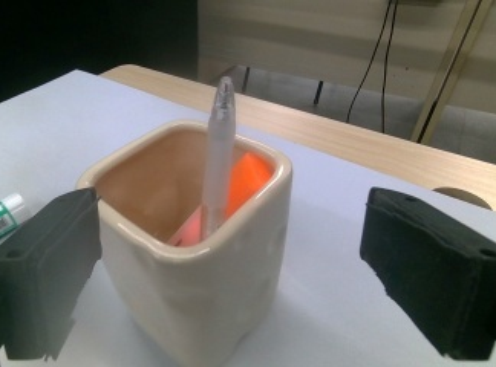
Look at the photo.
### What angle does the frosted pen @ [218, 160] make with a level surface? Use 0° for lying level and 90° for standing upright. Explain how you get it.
Ends: lower [209, 240]; upper [228, 77]
Axis, upper to lower (right, down, forward): (-0.14, 0.87, 0.47)
Up: (0.02, -0.76, -0.65)
Result: 76°

